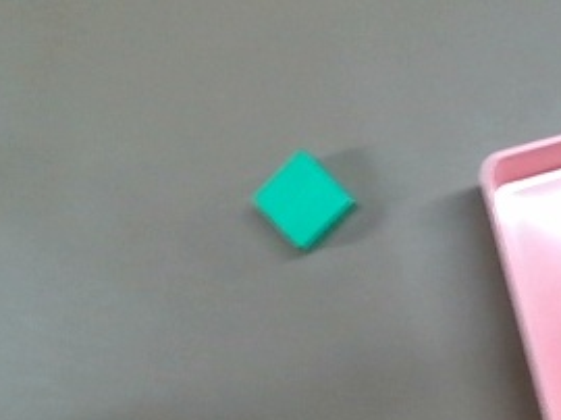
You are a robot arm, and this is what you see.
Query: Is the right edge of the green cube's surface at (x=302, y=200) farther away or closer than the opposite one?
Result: closer
